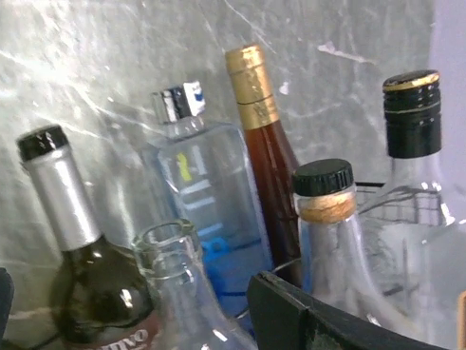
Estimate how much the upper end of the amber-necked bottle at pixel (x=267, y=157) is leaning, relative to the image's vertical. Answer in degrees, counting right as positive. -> -12
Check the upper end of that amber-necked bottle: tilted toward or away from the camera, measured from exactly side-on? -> toward
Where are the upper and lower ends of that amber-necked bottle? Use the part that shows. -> (x=244, y=46) and (x=290, y=263)
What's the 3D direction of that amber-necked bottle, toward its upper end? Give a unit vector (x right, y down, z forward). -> [-0.23, -0.96, -0.16]
